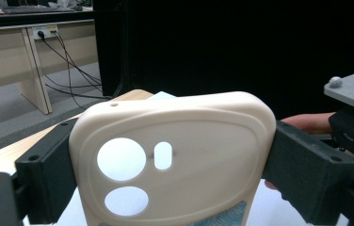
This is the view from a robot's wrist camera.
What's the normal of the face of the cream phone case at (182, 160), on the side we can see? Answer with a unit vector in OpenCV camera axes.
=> x=0.18, y=0.34, z=-0.92
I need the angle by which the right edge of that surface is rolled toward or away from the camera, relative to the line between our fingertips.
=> Away by 4 deg
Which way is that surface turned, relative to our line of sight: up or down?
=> Down
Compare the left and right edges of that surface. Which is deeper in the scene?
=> Right
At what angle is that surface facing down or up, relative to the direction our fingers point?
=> Down by 3 deg
